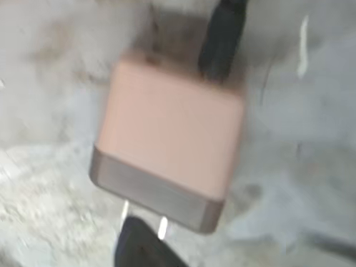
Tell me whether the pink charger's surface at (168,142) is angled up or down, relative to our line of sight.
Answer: Down.
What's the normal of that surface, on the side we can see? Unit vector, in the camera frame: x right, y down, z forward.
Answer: (-0.09, 0.29, -0.95)
